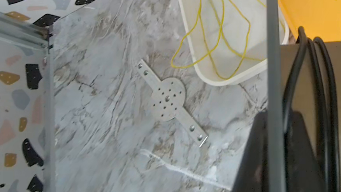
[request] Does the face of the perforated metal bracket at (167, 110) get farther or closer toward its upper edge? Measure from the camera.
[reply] Farther
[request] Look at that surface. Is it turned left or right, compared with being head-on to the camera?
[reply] Left
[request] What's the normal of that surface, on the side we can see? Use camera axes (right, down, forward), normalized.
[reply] x=-0.53, y=-0.16, z=-0.83
